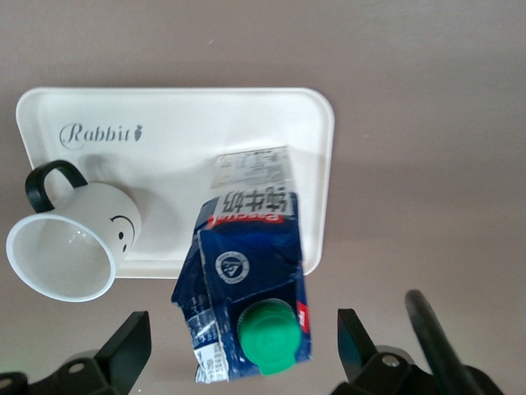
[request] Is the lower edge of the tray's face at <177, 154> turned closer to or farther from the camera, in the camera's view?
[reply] farther
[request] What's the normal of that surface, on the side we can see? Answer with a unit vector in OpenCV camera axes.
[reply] (-0.01, 0.42, -0.91)
